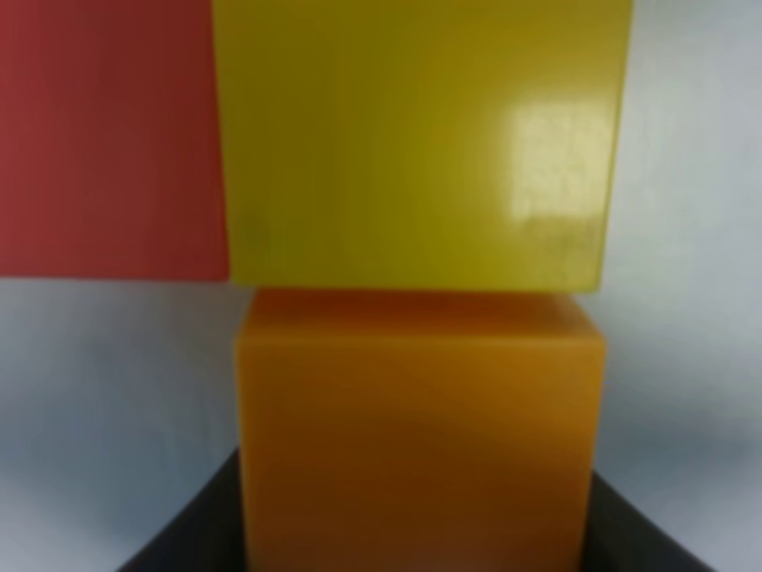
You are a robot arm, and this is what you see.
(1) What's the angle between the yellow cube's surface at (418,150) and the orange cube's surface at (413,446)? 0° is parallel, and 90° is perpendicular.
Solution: 3 degrees
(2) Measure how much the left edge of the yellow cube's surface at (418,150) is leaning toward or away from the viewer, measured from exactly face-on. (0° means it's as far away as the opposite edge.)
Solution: 3 degrees toward the viewer
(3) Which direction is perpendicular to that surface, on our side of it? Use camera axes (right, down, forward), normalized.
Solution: x=0.01, y=0.27, z=-0.96
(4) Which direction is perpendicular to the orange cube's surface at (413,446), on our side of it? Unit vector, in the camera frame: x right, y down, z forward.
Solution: x=0.03, y=0.31, z=-0.95
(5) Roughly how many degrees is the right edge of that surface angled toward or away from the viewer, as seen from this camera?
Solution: 4 degrees away from the viewer
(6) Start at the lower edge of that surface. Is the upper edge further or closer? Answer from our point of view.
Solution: closer
